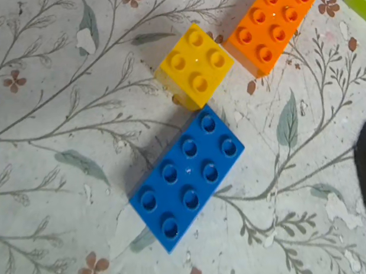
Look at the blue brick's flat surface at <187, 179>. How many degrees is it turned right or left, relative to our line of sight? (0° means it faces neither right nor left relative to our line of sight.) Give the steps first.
Normal (right, down, forward): [0.09, -0.01, -1.00]
Result: 6 degrees right.
